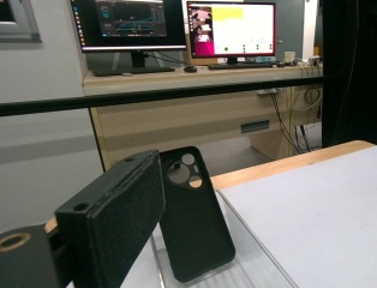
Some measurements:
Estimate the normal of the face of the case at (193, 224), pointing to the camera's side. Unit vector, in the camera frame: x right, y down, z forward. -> [0.11, -0.47, -0.87]
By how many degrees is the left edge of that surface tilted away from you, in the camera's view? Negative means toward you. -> -7
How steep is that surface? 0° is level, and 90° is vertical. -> 44 degrees
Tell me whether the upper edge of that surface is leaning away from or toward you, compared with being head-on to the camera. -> away from me
